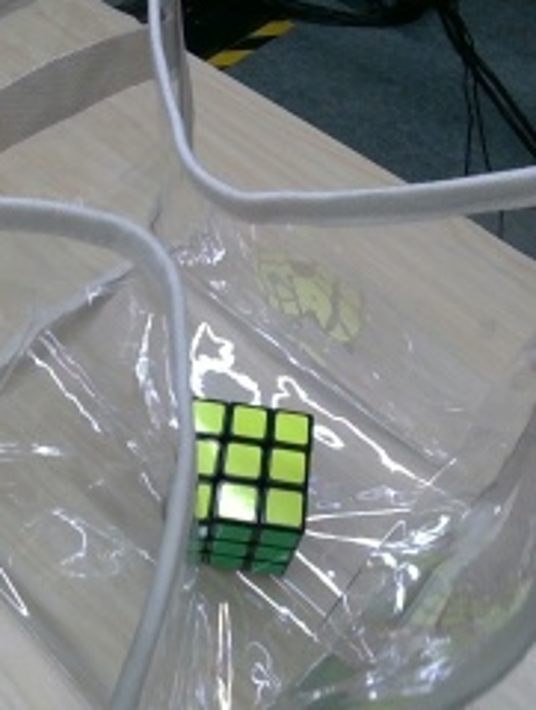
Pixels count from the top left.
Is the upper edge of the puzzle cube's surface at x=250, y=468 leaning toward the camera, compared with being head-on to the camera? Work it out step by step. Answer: Normal (right, down, forward): x=0.14, y=-0.56, z=-0.82
Result: no
